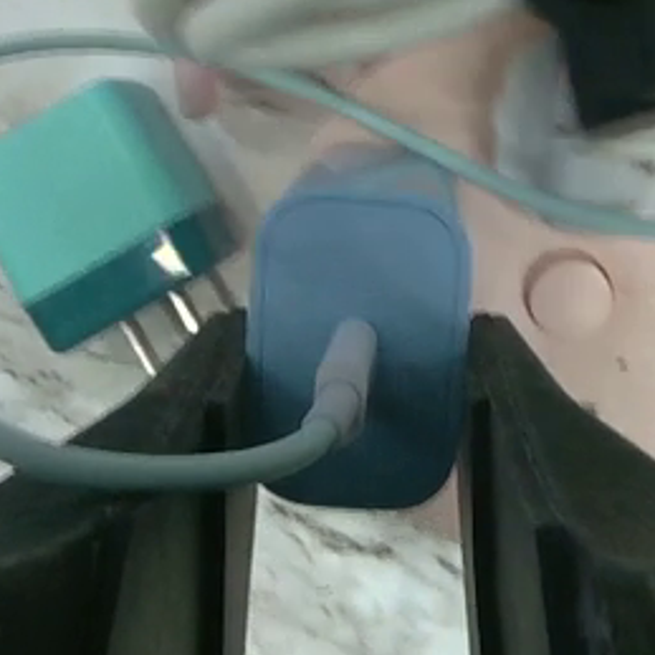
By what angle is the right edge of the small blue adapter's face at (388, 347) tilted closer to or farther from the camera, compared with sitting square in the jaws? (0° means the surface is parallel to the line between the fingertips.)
closer to the camera by 1°
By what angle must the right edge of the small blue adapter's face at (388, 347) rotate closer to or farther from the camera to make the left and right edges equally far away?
turn it farther from the camera by 2°
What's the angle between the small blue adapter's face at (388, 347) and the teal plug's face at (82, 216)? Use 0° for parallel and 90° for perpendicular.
3°
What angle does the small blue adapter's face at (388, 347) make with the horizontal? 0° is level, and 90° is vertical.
3°
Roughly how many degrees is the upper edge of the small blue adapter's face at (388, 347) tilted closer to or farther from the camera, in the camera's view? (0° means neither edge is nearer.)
closer to the camera by 12°
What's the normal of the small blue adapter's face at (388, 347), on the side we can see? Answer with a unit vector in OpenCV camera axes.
x=-0.09, y=0.19, z=-0.98
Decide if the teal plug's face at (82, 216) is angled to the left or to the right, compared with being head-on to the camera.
to the left
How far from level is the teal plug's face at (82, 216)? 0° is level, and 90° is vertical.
3°
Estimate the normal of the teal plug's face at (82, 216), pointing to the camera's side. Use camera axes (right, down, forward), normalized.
x=-0.14, y=0.19, z=-0.97
